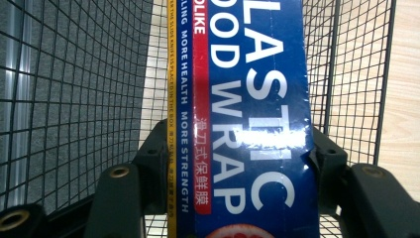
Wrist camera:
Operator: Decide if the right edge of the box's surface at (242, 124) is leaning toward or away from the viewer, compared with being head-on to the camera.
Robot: Away from the viewer.
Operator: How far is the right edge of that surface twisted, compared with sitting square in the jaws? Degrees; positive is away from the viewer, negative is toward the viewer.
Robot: 5
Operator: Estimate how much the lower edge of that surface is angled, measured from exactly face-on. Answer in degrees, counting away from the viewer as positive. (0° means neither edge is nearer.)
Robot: -4
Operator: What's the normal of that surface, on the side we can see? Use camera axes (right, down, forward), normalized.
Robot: x=0.08, y=-0.09, z=-0.99
